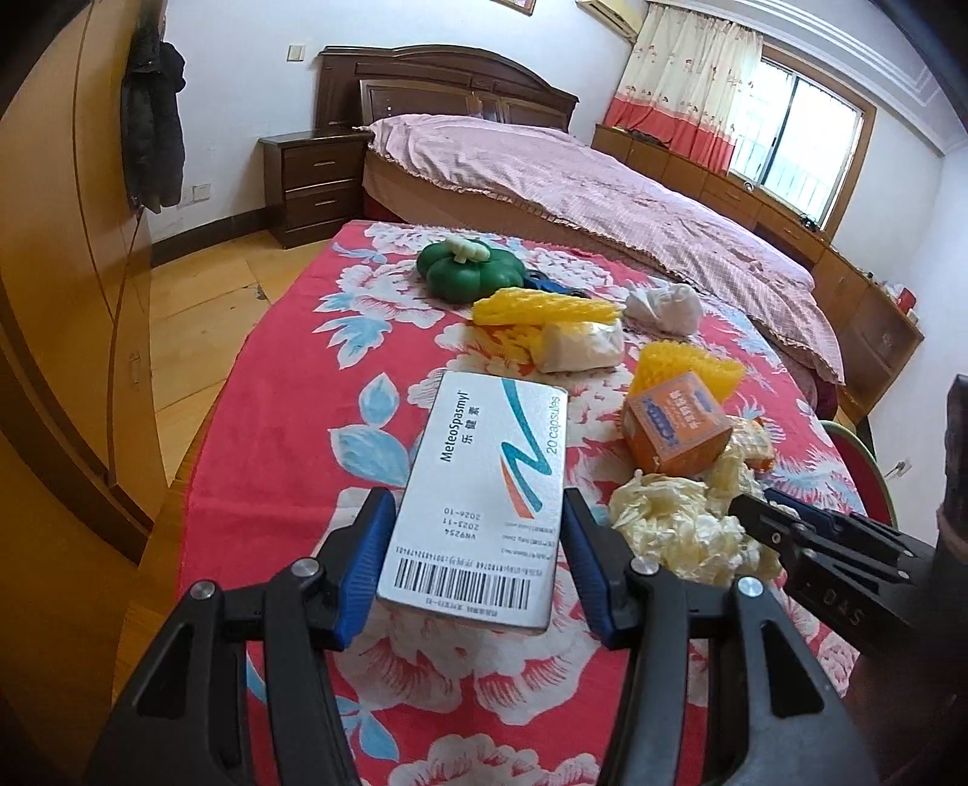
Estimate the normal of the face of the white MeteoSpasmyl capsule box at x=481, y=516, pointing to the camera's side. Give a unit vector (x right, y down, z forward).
[0.10, -0.68, -0.73]
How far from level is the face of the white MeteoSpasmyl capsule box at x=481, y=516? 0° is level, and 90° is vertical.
6°
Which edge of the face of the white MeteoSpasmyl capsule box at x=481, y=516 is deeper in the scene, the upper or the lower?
upper
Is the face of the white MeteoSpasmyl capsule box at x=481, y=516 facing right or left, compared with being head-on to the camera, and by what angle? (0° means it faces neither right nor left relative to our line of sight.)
right by 6°
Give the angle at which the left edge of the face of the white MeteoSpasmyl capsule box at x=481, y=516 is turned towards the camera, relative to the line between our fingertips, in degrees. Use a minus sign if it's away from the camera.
4
